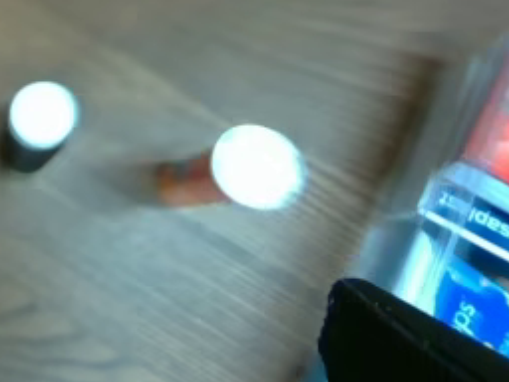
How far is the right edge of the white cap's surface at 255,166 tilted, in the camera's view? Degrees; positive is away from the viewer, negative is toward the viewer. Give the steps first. Normal (right, down, forward): (0.34, -0.05, -0.94)
Result: 20
